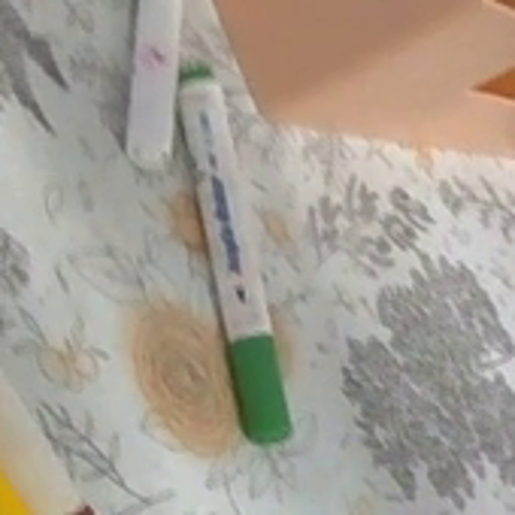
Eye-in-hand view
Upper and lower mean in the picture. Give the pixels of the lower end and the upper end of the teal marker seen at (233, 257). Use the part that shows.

(272, 444) and (192, 62)

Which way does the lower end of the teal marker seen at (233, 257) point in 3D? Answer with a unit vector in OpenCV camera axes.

(0.17, 0.88, -0.45)

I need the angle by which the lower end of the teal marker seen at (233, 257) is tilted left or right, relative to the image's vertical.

Right by 12 deg

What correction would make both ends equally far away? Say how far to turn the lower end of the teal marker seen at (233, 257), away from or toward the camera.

Turn it away from the camera by 28 deg

